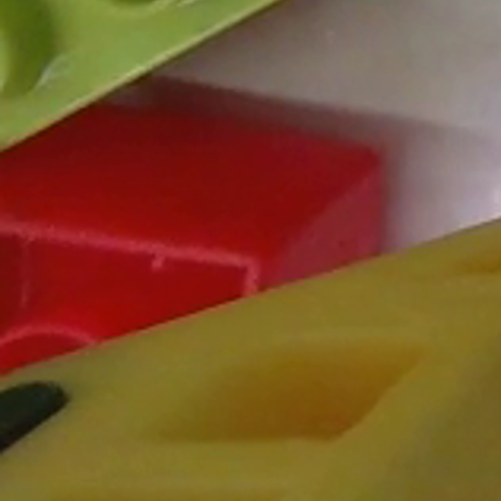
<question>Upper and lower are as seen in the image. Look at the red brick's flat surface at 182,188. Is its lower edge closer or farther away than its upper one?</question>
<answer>closer</answer>
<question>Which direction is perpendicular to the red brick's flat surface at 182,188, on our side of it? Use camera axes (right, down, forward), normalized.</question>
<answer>(0.06, -0.90, -0.43)</answer>
